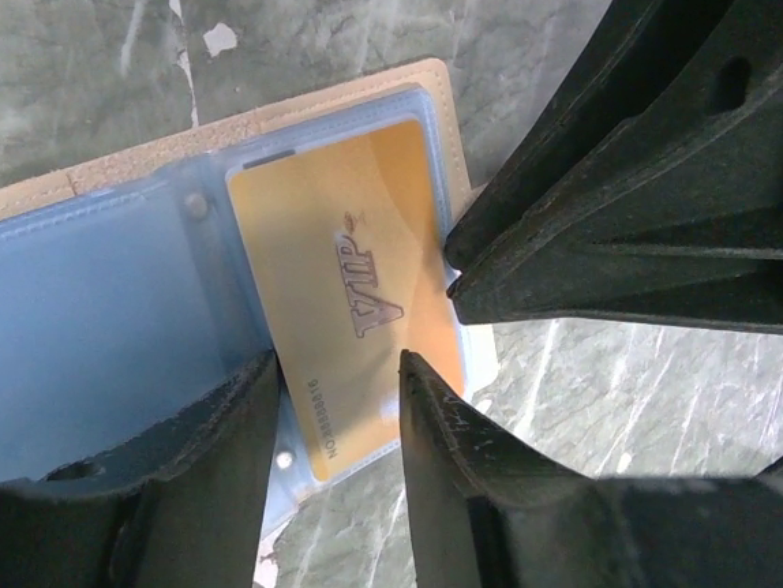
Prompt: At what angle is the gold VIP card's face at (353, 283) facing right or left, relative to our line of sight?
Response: 32° right

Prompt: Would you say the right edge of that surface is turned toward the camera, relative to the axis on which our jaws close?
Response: No

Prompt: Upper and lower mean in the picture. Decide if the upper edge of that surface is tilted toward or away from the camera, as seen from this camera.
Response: Toward

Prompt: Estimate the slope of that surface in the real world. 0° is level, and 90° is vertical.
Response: 2°

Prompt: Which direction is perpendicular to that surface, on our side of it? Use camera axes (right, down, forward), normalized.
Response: x=0.57, y=0.19, z=-0.80

